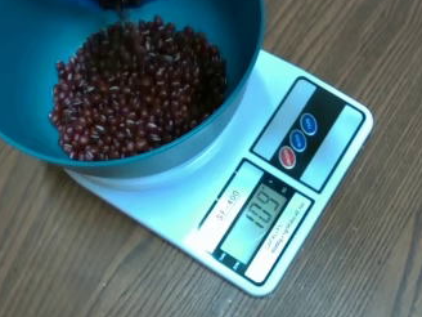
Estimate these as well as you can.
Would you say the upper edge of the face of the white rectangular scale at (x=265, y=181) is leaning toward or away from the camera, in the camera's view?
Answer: Away
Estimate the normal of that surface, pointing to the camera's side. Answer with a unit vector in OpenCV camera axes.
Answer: [-0.04, -0.34, -0.94]
